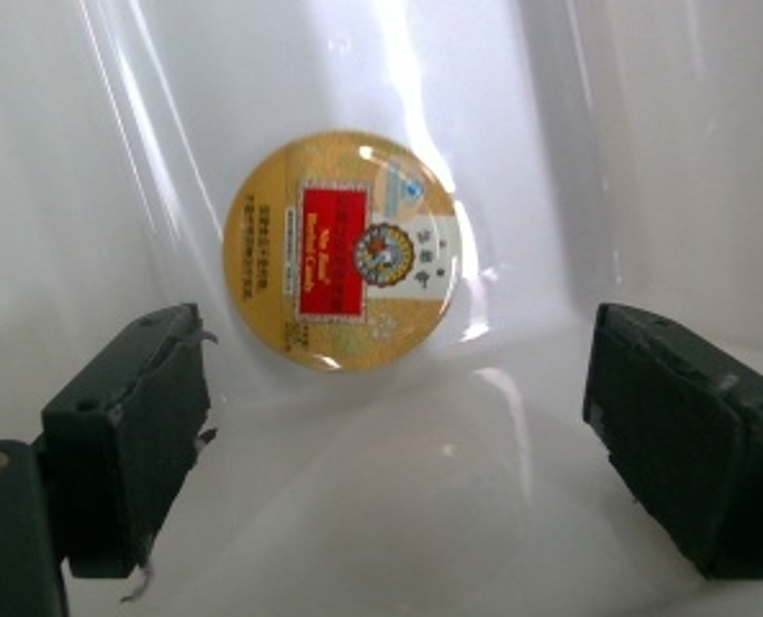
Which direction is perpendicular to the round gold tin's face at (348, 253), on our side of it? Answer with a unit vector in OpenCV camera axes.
x=0.09, y=0.16, z=-0.98

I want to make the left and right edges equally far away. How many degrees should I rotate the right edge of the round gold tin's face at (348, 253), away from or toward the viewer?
Turn it toward the viewer by 2°

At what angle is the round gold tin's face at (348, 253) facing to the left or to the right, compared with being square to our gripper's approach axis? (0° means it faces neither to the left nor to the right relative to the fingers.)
To the right by 2°

